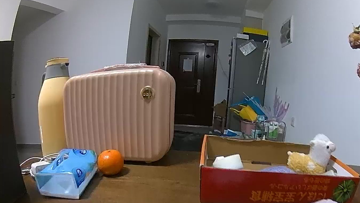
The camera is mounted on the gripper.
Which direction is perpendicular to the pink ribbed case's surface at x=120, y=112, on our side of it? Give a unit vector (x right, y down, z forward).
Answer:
(-0.11, 0.06, -0.99)
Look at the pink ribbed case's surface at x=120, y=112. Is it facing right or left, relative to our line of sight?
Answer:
left
